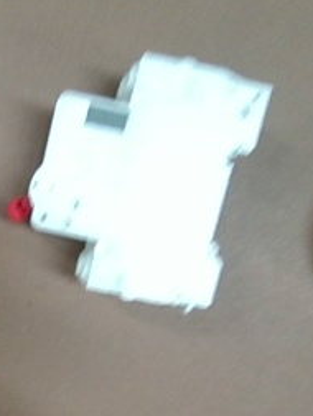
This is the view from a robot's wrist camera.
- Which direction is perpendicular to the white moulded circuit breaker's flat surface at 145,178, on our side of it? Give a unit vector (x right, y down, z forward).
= x=0.20, y=-0.01, z=-0.98
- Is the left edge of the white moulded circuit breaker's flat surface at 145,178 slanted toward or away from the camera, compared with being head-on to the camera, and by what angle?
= toward by 11°
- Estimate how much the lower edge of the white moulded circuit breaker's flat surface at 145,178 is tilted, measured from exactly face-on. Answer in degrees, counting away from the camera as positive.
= -3
